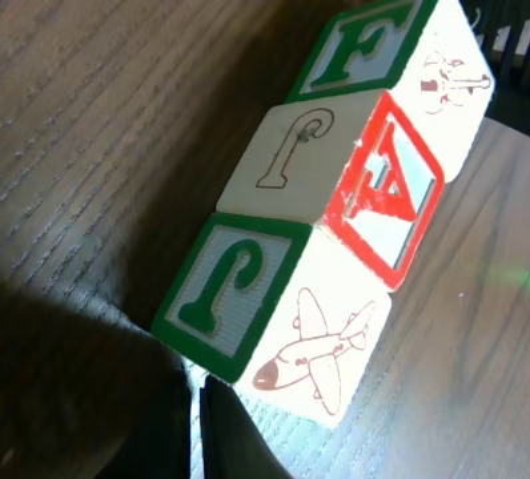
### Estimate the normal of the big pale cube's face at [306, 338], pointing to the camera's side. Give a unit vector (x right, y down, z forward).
(0.68, 0.14, -0.72)

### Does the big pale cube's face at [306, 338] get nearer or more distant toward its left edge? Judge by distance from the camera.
Nearer.

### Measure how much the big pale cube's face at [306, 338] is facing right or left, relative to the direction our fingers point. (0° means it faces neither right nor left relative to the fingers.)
35° right.

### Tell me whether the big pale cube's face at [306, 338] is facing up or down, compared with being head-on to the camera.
Down.

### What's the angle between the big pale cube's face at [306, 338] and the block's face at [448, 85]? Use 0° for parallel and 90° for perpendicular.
1°.

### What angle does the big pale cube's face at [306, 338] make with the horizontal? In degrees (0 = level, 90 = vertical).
1°.

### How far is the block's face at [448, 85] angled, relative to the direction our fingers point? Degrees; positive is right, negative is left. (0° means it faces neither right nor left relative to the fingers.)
34

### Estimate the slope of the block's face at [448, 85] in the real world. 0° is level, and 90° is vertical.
2°.

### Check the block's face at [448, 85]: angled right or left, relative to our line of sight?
Right.

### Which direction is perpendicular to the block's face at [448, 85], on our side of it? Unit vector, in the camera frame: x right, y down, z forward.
(0.67, 0.16, -0.73)

